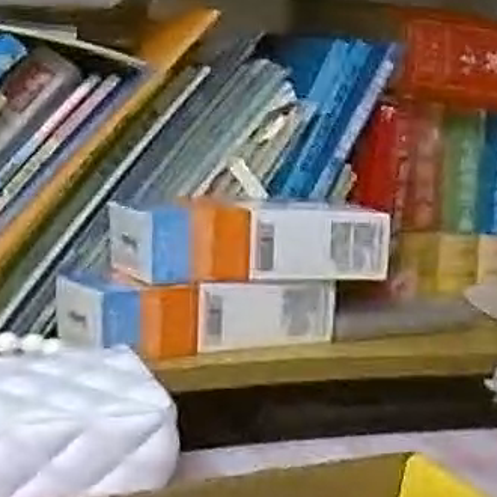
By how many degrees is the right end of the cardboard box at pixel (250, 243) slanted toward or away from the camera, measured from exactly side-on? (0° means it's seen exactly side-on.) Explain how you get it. Ends: right (391, 245); left (109, 248)
Axis, left to right (right, down, forward): [0.88, -0.03, 0.47]
Result: away by 29 degrees
